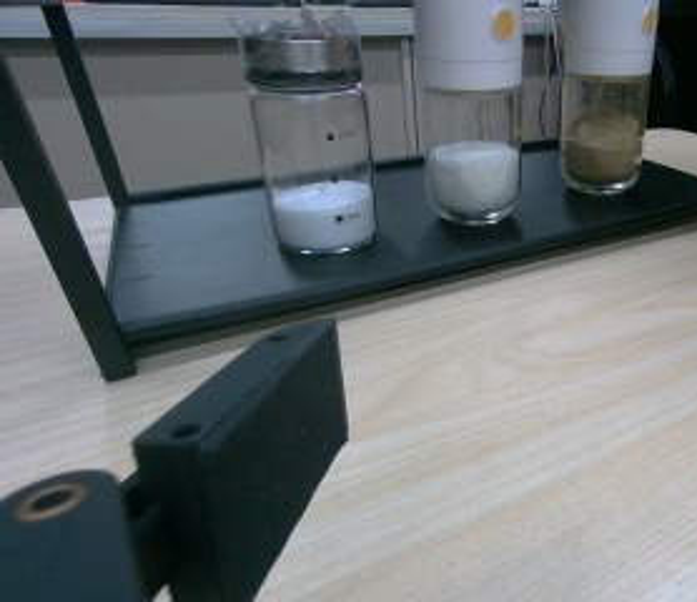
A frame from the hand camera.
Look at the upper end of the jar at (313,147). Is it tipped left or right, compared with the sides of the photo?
left

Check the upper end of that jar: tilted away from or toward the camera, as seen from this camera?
toward

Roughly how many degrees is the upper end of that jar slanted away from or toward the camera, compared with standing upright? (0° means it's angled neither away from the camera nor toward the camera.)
1° away

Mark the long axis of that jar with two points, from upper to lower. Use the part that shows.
(295,28) and (330,253)

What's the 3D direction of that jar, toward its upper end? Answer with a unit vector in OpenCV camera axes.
[-0.12, -0.89, -0.44]

